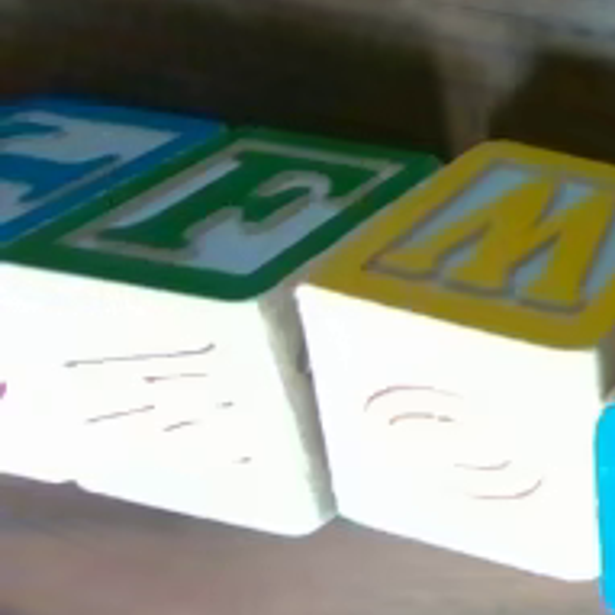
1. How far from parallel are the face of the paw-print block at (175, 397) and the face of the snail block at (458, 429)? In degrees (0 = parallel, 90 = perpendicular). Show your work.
Normal (right, down, forward): x=-0.62, y=0.52, z=-0.59
Other normal: x=-0.64, y=0.51, z=-0.57
Result: 2 deg
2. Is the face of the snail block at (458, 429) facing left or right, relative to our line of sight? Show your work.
Normal (right, down, forward): x=-0.64, y=0.51, z=-0.57
Result: left
